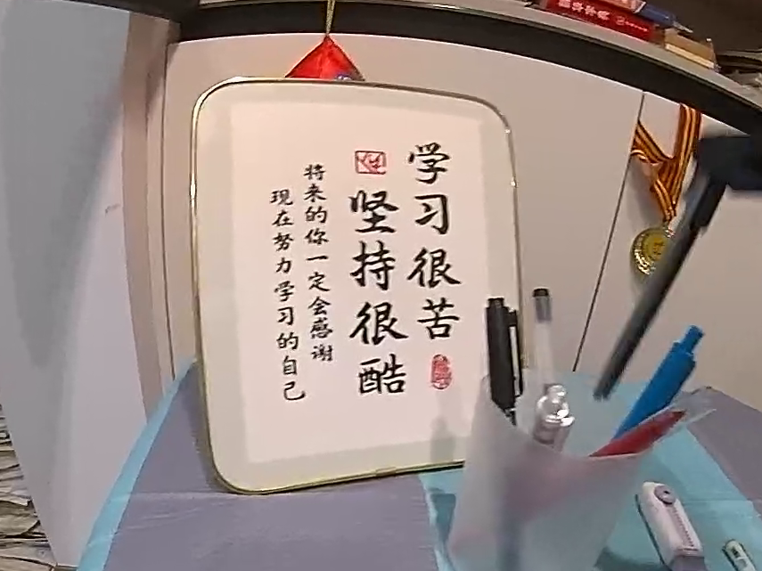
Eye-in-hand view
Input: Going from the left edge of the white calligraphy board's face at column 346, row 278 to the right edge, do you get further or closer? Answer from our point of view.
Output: Further.
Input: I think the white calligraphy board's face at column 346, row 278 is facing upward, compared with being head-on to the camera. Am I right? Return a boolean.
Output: True
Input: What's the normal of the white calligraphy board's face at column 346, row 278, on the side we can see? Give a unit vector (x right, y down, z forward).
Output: x=0.32, y=-0.13, z=-0.94
